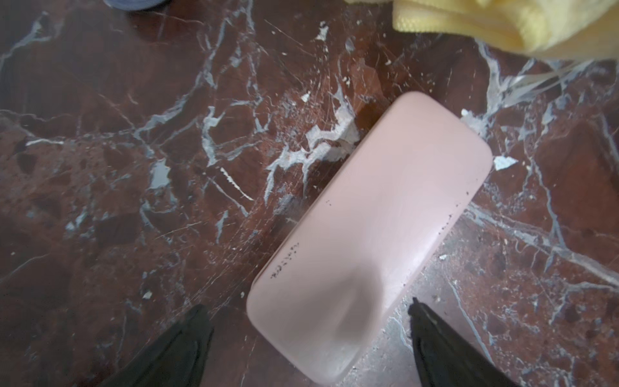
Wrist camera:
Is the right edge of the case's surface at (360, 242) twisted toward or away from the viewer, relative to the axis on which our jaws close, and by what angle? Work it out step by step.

Normal (right, down, forward): x=-0.04, y=-0.08, z=-1.00
Line between the fingertips: x=1.00, y=0.00, z=0.00
Result: 3° toward

